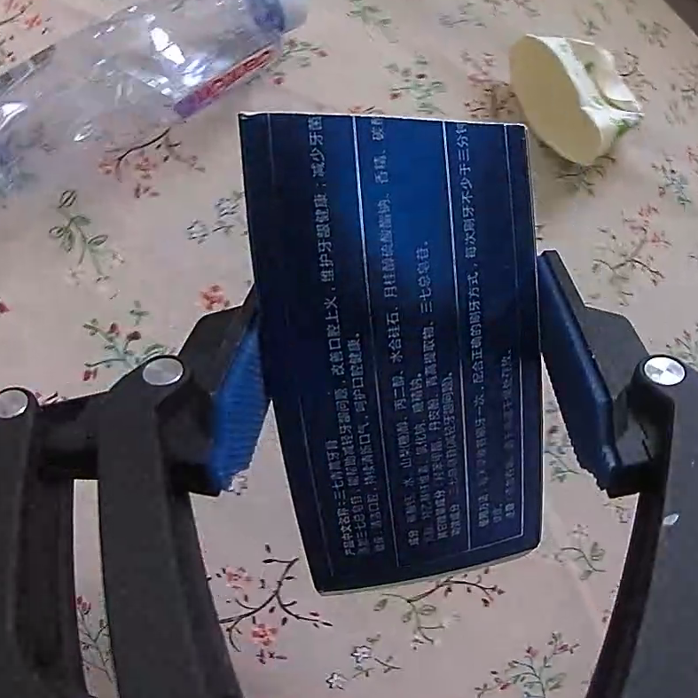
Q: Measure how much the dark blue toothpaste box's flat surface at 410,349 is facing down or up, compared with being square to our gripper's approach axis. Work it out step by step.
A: Normal (right, down, forward): x=0.21, y=0.26, z=-0.94
Fingers: x=0.10, y=-0.62, z=0.78
Result: 22 deg up
